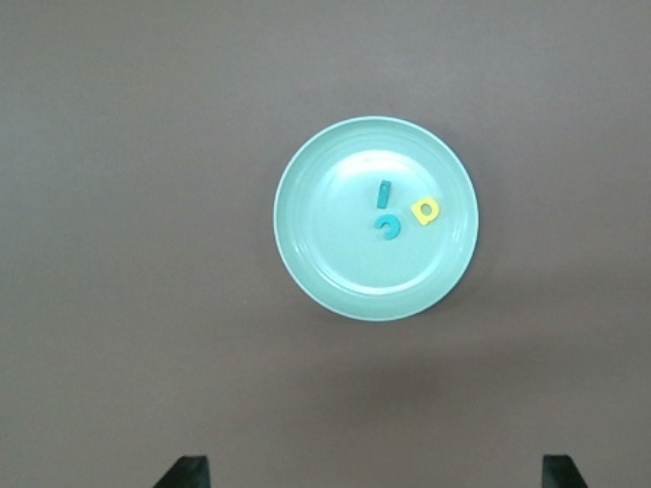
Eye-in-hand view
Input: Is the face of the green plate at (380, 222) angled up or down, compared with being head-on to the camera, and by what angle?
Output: Down by 4 degrees
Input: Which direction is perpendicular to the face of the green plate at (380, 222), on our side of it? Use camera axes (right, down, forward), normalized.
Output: x=-0.17, y=0.11, z=-0.98
